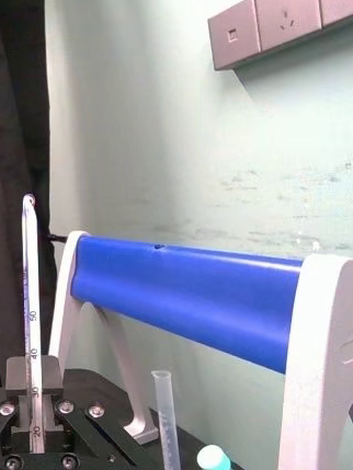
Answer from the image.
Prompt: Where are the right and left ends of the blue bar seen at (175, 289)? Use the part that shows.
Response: (295, 325) and (74, 258)

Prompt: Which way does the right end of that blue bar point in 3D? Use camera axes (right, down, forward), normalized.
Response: (0.67, 0.10, -0.74)

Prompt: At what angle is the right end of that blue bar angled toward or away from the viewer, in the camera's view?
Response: 49 deg toward

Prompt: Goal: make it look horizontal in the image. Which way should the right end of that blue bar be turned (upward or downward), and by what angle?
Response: turn it 17 deg up

